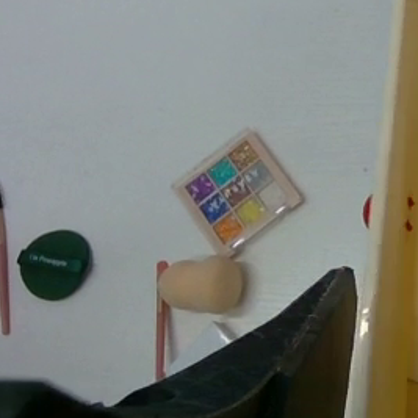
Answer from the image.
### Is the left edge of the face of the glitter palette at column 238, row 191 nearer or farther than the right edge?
farther

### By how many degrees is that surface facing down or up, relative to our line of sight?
18° up

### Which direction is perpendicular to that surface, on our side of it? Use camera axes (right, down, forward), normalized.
(-0.42, -0.26, -0.87)

